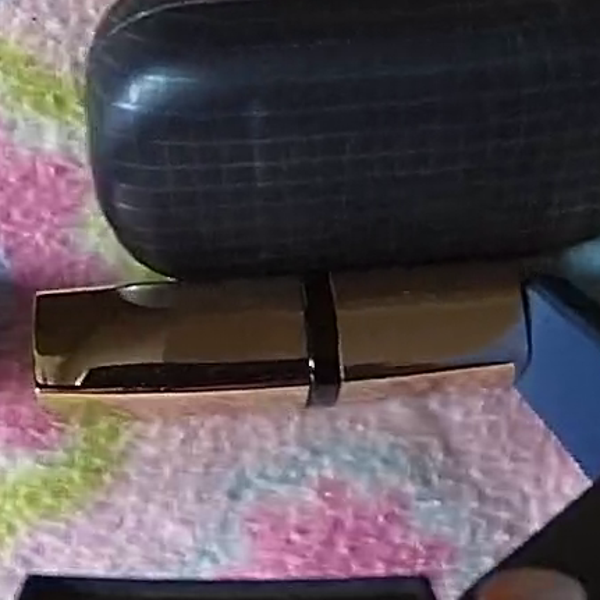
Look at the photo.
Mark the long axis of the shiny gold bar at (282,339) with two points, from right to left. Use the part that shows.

(531,320) and (33,347)

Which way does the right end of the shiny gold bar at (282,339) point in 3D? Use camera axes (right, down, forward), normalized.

[1.00, -0.05, 0.05]

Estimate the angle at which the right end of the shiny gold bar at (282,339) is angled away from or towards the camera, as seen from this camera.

2 degrees away

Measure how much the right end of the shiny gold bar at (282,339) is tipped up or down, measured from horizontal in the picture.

3 degrees up

